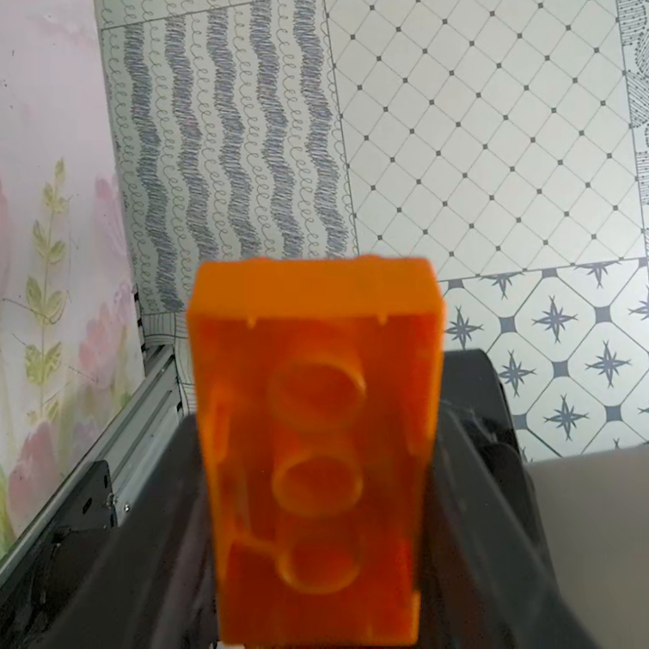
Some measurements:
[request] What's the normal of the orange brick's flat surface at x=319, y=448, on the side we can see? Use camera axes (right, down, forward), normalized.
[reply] (0.04, 0.54, -0.84)
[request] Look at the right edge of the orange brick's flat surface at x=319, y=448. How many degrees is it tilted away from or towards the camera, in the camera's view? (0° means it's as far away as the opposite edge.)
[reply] away from the camera by 3 degrees
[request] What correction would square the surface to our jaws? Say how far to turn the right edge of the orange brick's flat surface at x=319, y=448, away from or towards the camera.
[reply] turn it towards the camera by 2 degrees
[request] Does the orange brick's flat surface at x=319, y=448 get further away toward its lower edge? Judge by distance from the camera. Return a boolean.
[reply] true
